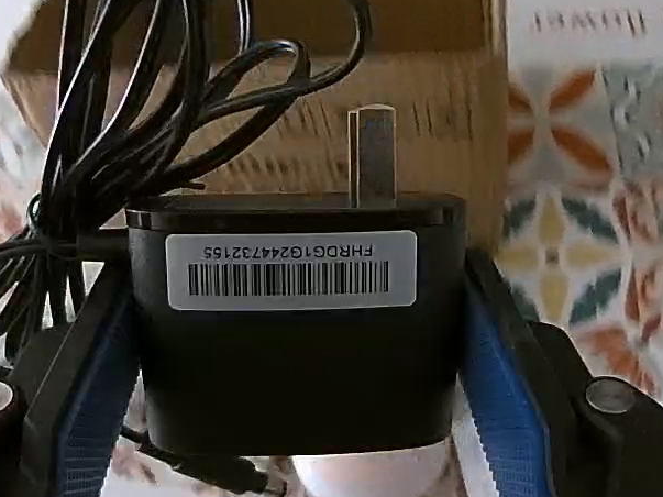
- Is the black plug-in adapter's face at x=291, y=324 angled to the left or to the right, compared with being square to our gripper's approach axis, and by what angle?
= to the right by 1 degree
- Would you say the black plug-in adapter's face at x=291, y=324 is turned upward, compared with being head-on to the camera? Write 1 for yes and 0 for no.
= 0
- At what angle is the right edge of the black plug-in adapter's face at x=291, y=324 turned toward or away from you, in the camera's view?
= 0 degrees
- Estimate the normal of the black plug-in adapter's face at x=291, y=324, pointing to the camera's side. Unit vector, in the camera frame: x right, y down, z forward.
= (0.06, 0.24, -0.97)
